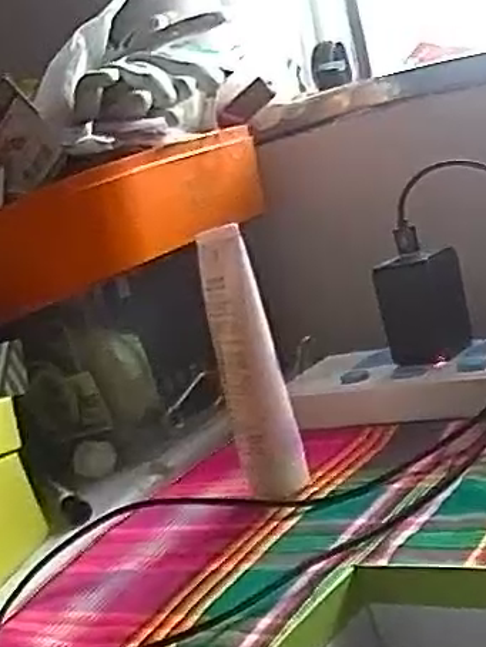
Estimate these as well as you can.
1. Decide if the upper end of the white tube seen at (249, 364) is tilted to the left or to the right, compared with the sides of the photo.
To the left
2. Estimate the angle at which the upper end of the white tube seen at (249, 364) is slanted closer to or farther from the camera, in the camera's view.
10 deg closer to the camera
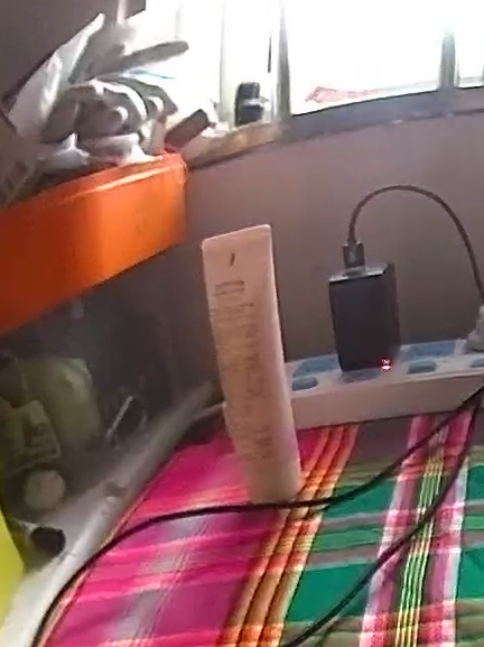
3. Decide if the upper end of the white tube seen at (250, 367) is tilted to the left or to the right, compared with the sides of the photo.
To the left
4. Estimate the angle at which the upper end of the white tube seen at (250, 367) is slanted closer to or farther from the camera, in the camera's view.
10 deg closer to the camera
